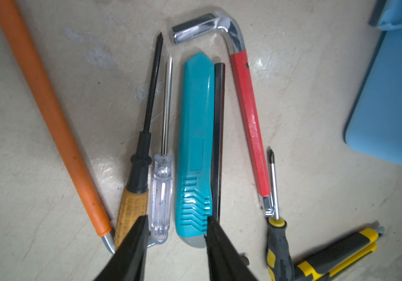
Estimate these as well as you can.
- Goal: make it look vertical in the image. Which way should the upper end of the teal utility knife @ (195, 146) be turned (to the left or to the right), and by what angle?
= Turn it 3° left
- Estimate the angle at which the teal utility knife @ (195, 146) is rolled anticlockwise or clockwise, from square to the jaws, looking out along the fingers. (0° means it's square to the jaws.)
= 2° clockwise
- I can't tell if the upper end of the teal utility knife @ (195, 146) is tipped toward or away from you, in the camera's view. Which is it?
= Toward
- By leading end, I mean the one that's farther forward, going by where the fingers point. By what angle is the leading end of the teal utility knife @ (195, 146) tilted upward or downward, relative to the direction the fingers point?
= 75° up
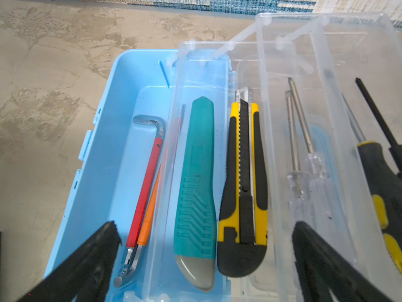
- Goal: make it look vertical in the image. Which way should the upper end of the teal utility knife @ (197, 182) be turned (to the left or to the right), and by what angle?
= Turn it 3° left
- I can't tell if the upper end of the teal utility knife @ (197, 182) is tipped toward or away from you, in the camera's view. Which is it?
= Away
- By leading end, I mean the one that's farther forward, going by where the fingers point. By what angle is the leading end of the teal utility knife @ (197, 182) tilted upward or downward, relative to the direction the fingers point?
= 33° up
